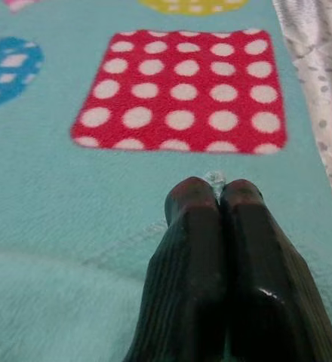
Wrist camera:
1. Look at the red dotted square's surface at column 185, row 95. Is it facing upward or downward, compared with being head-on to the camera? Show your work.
Normal (right, down, forward): x=-0.06, y=-0.61, z=-0.79
Result: Upward.
